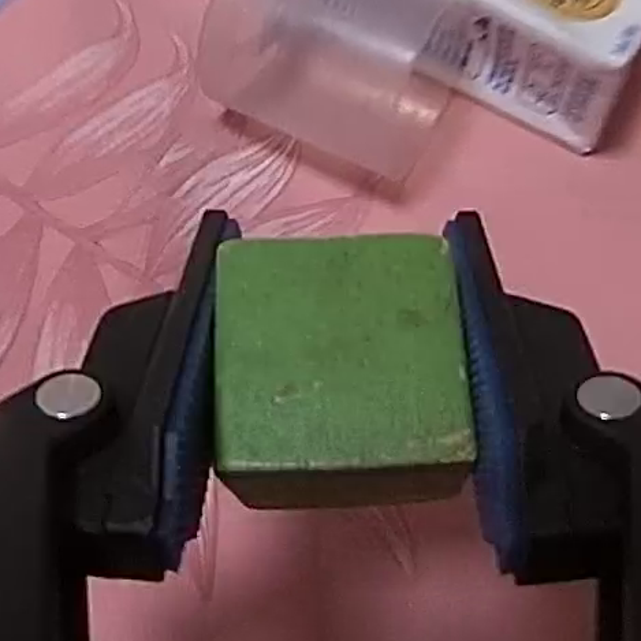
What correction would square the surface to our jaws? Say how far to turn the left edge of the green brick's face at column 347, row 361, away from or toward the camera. turn it 1 deg toward the camera
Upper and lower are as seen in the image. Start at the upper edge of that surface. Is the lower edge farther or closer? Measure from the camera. closer
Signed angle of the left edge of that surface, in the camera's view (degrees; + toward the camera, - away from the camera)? 0
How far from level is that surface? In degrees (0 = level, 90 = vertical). 6 deg
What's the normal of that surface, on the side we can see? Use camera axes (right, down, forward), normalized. x=-0.03, y=-0.41, z=-0.91
